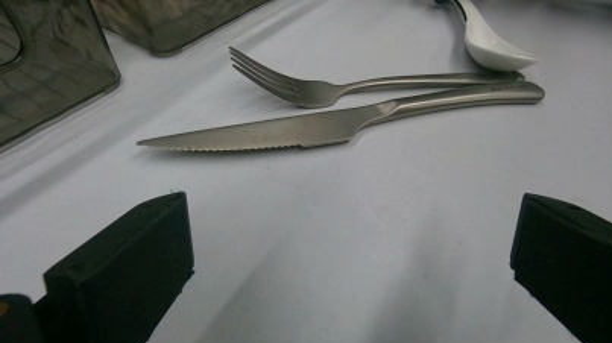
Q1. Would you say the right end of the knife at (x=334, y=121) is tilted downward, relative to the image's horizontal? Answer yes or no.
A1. no

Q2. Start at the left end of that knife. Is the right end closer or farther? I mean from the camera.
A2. farther

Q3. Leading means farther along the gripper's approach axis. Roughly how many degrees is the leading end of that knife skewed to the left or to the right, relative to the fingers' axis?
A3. 69 degrees right

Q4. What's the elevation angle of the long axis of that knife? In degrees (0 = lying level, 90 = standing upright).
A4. 0 degrees

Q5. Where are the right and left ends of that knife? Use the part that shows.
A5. (x=544, y=84) and (x=140, y=156)

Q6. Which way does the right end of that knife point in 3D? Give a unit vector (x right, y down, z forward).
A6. [0.94, -0.21, 0.26]

